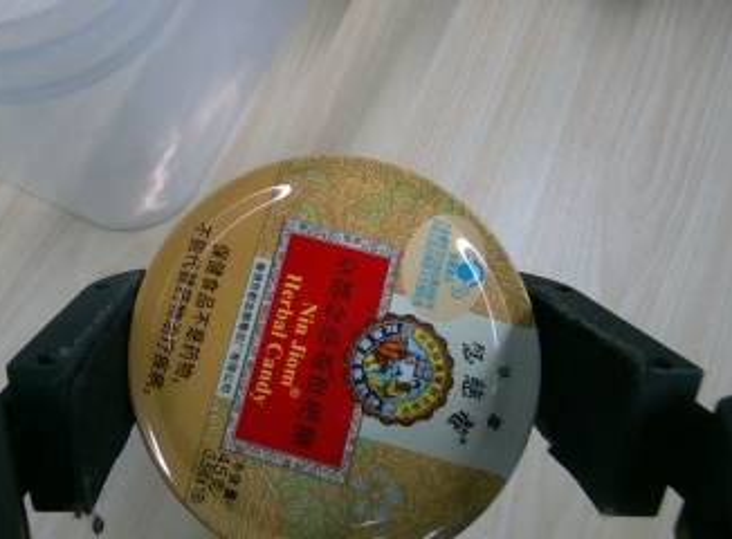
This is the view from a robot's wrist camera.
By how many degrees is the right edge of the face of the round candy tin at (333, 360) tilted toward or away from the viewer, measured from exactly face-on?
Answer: 5 deg away
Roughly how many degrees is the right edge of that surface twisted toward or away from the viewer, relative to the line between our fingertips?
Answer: 1 deg toward
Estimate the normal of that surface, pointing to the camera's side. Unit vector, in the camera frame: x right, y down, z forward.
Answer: [0.16, -0.12, -0.98]
